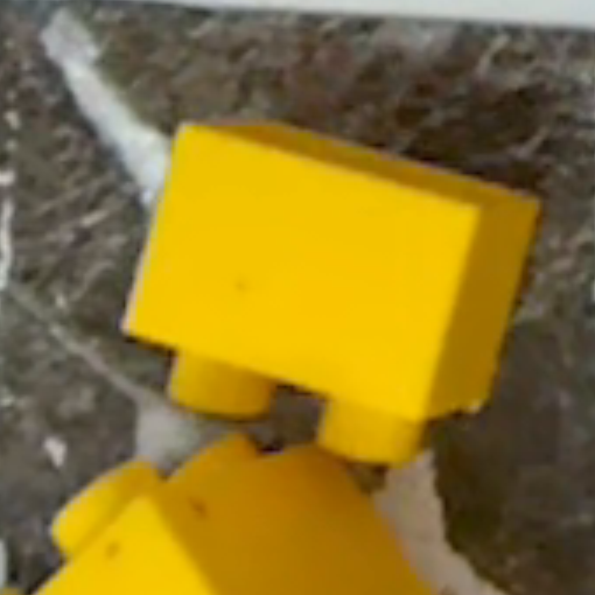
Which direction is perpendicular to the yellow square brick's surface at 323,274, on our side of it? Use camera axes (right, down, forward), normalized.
[-0.46, 0.07, -0.88]
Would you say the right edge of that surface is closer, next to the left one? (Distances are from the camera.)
Yes.
